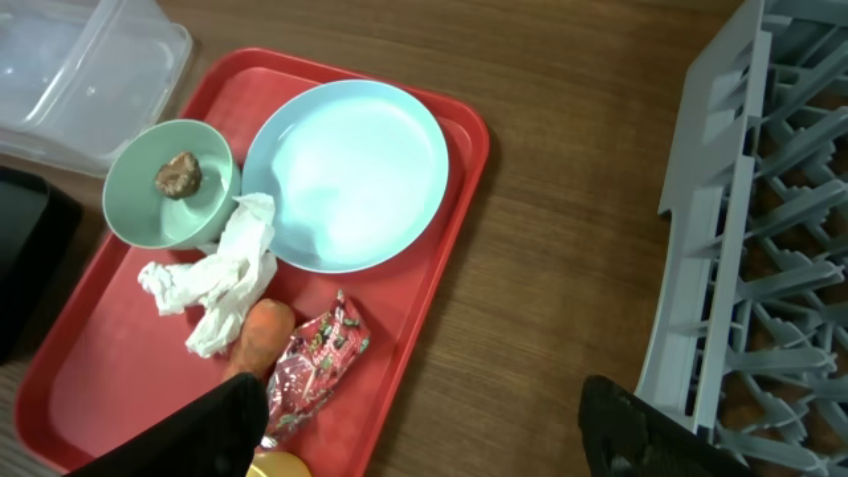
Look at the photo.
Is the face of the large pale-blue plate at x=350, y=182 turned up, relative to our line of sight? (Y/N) Y
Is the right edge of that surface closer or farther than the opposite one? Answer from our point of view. closer
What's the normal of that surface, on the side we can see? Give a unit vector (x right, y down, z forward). [-0.12, -0.28, -0.95]
